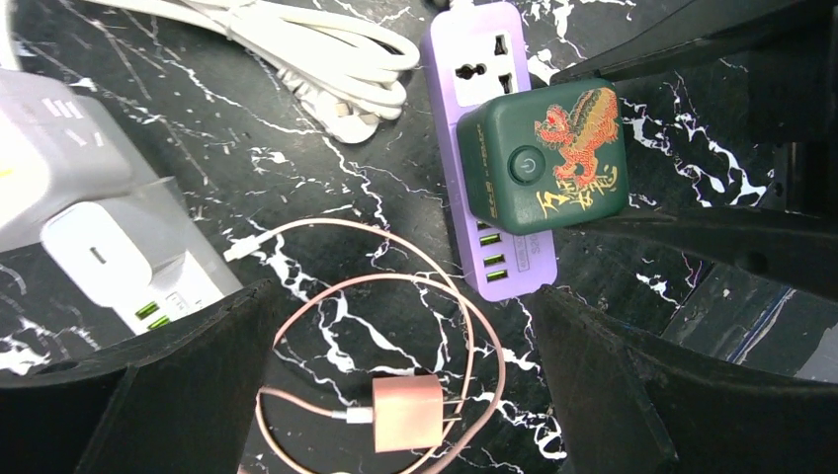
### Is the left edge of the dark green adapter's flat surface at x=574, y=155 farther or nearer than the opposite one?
Nearer

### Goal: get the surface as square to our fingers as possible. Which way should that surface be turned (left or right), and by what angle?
Turn it left by 8 degrees

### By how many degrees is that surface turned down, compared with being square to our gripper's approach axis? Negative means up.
-40

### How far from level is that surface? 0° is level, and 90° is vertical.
2 degrees

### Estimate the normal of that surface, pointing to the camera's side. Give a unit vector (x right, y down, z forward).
[0.12, 0.16, -0.98]

